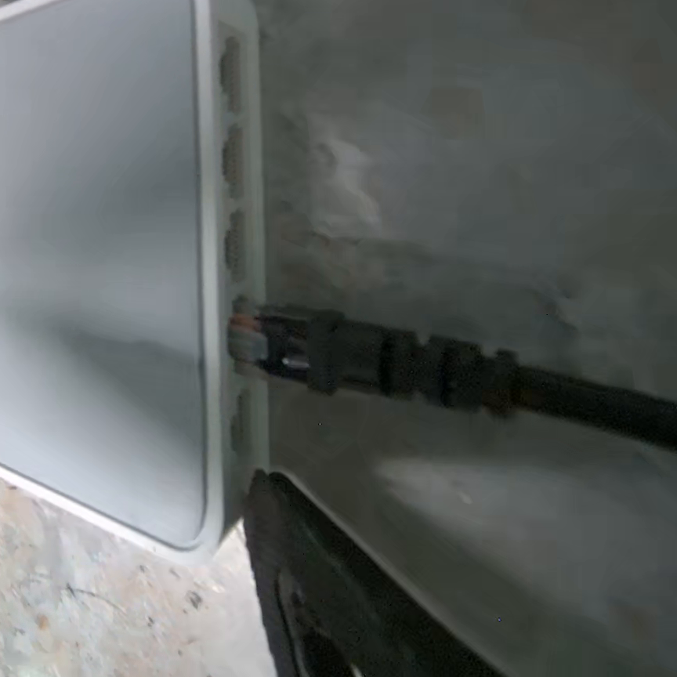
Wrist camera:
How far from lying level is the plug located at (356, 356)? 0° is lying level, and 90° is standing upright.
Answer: 14°
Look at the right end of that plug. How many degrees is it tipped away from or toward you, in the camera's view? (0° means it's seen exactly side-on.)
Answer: away by 4°
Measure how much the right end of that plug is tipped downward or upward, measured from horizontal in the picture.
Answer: down by 12°
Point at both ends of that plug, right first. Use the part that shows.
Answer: (518, 391) and (229, 328)
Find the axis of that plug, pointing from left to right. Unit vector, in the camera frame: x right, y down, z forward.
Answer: [0.99, 0.16, 0.04]
